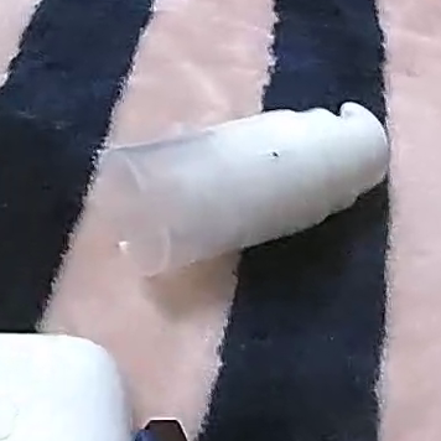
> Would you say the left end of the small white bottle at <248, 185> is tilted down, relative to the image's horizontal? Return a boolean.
true
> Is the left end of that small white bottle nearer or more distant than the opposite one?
nearer
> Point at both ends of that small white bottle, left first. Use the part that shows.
<106, 228> and <389, 141>
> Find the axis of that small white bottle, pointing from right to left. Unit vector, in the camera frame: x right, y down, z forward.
(-0.87, 0.27, -0.42)
